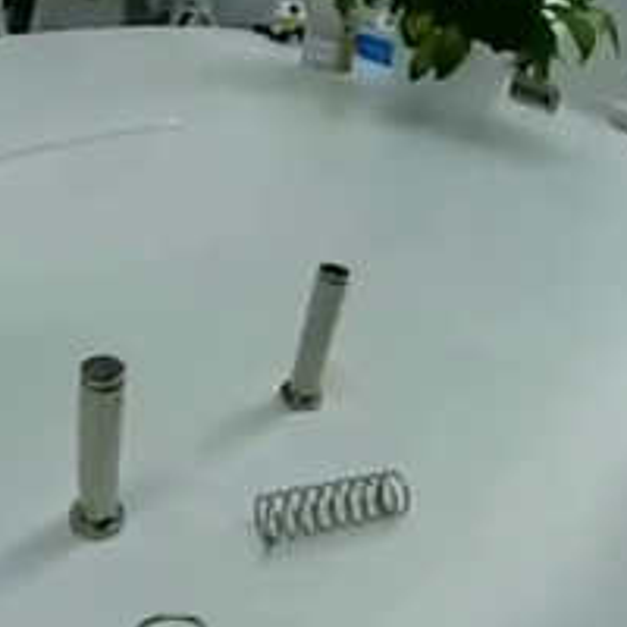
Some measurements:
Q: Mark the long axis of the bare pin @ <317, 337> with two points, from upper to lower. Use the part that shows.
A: <336, 263> and <297, 411>
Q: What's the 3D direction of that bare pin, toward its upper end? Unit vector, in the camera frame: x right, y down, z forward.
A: x=0.22, y=-0.84, z=-0.49
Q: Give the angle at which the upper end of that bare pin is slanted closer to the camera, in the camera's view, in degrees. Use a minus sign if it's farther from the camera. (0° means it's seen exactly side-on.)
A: 32
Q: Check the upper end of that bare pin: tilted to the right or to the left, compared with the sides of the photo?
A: to the right
